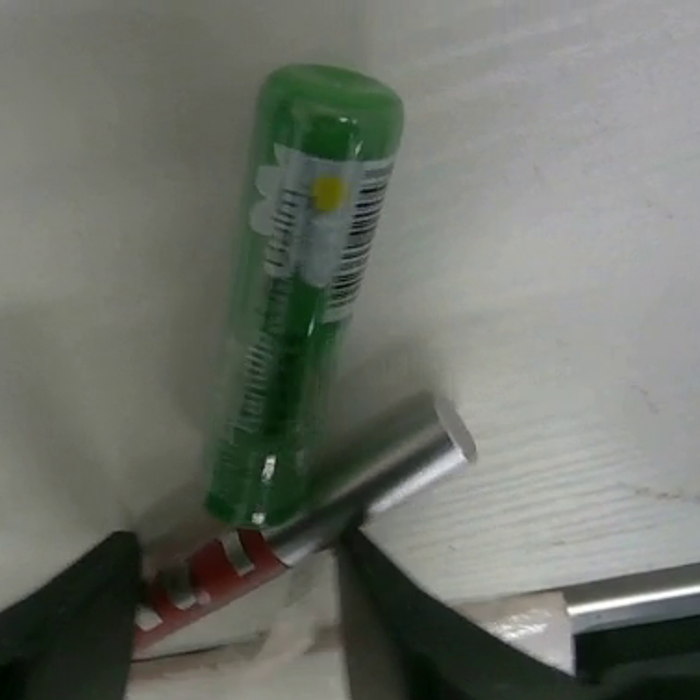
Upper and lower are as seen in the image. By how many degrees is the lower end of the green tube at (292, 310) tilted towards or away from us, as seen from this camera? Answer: 30 degrees away
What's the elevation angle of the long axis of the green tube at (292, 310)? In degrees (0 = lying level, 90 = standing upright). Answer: 1 degree
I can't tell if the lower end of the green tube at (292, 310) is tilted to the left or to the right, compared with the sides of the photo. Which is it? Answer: left
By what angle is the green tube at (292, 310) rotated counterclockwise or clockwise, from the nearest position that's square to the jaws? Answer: 11 degrees CW
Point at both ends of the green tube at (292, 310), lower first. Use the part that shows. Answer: (245, 527) and (344, 69)
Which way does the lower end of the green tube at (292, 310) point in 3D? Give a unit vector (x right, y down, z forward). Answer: (-0.23, 0.85, 0.48)
